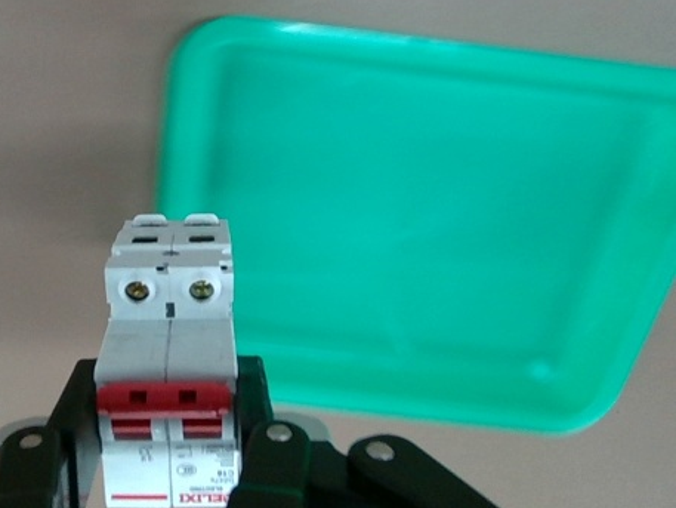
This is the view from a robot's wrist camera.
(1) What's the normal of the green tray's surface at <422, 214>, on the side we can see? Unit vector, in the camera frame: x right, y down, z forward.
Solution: (0.16, 0.47, -0.87)
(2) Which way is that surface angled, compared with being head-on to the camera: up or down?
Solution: Down.
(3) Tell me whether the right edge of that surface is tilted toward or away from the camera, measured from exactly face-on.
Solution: Away.
